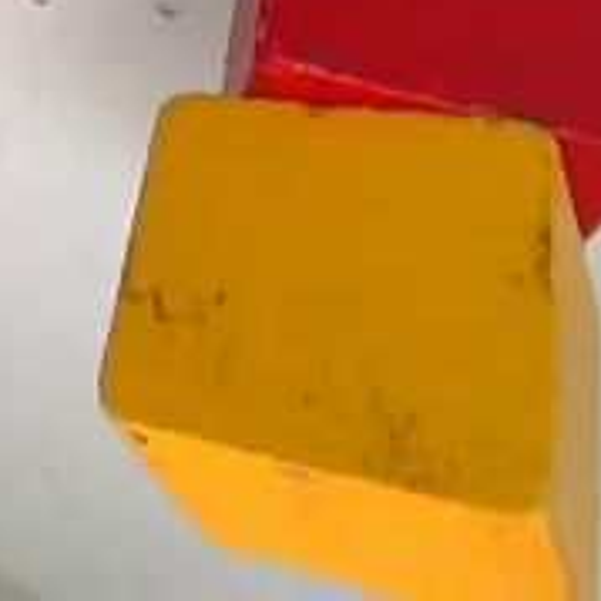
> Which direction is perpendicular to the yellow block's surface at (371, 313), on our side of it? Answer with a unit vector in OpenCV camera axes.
x=-0.16, y=-0.38, z=-0.91
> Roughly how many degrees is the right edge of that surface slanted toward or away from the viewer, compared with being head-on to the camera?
8 degrees toward.
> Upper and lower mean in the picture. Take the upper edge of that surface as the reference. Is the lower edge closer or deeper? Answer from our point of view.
Closer.
